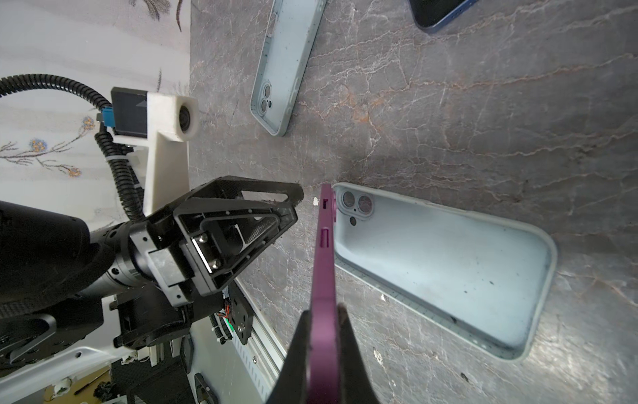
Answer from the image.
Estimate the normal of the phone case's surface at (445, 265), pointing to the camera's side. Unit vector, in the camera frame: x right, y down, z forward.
(-0.73, 0.11, -0.68)
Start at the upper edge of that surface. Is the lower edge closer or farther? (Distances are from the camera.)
farther
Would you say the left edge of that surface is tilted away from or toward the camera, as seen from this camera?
away from the camera
